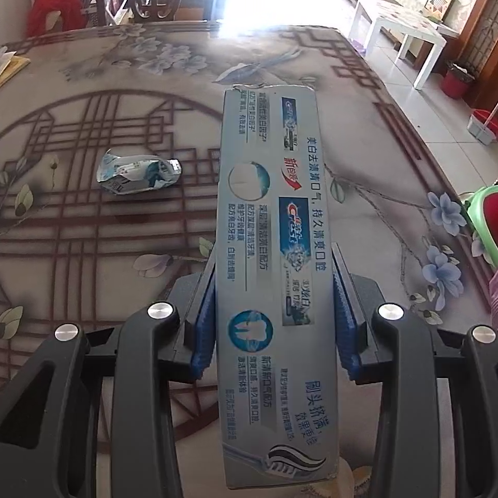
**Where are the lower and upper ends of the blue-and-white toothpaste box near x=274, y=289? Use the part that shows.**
x=285, y=487 and x=265, y=85

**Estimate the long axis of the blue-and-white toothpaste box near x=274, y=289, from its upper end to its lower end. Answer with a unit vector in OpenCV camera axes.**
[0.03, 0.99, -0.14]

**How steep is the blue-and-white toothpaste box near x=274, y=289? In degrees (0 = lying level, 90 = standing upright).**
18°

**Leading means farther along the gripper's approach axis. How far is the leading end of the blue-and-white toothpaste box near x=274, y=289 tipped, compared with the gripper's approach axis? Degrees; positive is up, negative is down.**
53

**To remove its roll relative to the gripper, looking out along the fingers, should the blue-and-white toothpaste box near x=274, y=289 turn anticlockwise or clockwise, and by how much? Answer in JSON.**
{"turn": "clockwise", "degrees": 4}

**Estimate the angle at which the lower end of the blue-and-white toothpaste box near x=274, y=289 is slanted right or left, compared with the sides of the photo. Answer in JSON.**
{"direction": "right", "degrees": 3}

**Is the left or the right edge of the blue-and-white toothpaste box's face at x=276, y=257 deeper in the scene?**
the right edge

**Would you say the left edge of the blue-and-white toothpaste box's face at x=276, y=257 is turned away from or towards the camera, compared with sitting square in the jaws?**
towards

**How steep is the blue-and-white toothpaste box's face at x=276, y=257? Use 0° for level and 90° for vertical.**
19°

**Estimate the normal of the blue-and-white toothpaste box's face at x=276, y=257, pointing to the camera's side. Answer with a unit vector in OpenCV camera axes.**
[0.07, -0.14, -0.99]

